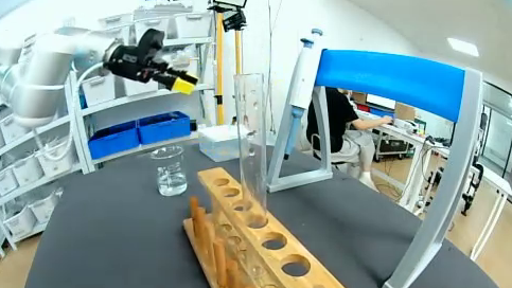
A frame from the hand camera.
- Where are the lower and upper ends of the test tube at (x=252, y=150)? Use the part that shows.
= (x=256, y=228) and (x=246, y=74)
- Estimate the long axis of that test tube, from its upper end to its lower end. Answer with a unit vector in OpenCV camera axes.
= [0.05, 0.95, 0.31]
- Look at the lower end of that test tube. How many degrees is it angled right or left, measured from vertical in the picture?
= right by 4°
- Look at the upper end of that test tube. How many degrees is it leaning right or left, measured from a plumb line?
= left by 3°
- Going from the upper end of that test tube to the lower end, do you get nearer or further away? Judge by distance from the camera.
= further away
